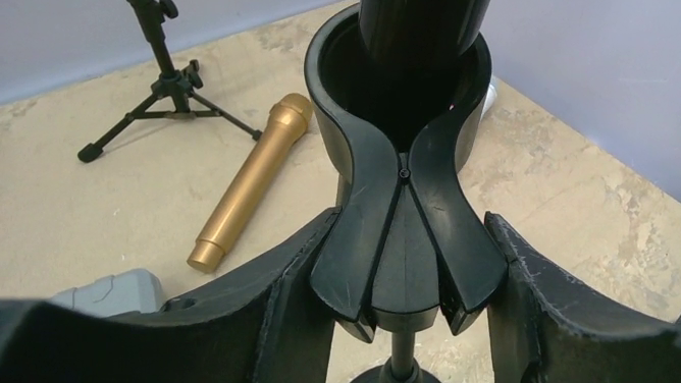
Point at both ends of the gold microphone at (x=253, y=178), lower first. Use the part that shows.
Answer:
(x=197, y=269) and (x=303, y=96)
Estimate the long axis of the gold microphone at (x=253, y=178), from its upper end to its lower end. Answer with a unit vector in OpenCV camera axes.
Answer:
[-0.34, 0.79, -0.51]
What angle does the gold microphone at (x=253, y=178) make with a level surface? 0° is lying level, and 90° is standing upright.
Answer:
4°.
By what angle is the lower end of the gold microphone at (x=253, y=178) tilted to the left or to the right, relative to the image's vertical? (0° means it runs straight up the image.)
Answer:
32° left.
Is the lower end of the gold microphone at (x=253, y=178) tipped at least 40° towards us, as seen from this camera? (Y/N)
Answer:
N
